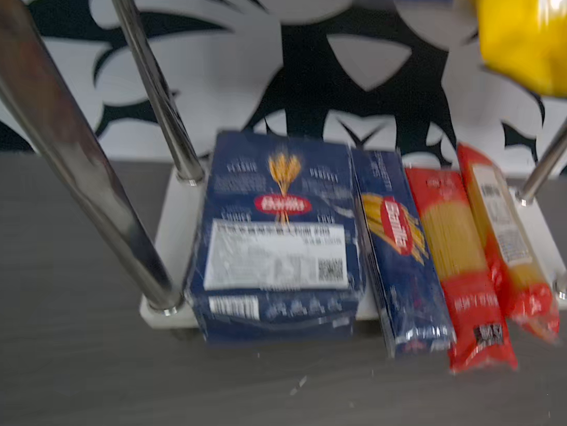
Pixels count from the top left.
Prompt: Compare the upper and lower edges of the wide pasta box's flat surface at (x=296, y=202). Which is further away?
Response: Upper

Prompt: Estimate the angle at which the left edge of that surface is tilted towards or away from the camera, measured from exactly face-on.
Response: 0 deg

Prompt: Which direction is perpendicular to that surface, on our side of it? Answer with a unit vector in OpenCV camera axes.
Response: x=-0.03, y=-0.64, z=-0.76

